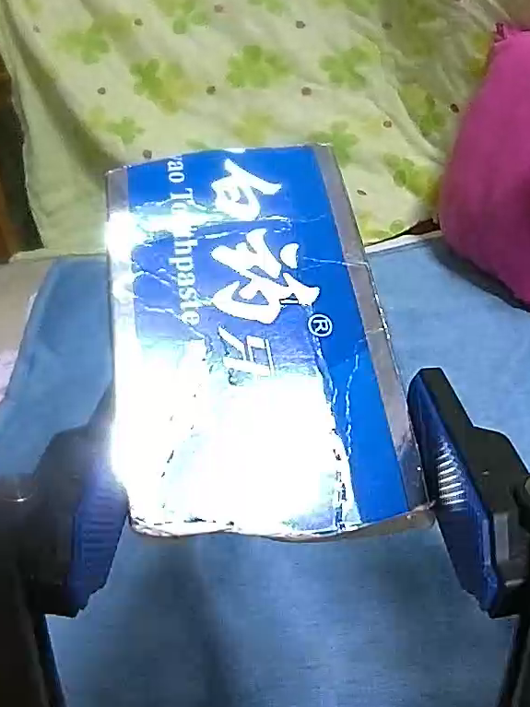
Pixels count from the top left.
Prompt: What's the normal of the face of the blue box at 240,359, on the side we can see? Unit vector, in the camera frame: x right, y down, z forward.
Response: x=0.11, y=-0.36, z=-0.93

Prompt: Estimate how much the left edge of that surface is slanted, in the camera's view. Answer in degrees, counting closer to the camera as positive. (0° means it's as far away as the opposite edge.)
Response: 5

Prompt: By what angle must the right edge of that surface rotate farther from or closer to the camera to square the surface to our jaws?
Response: Turn it closer to the camera by 7°

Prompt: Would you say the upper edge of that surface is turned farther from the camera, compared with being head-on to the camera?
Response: Yes

